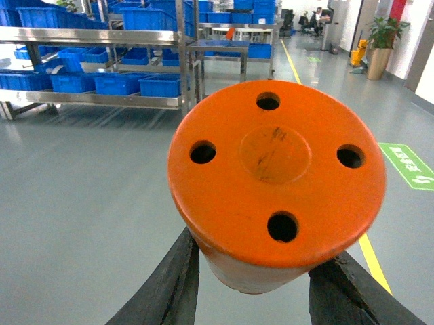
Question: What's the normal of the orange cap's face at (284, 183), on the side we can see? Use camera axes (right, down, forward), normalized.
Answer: (-0.03, -0.08, -1.00)

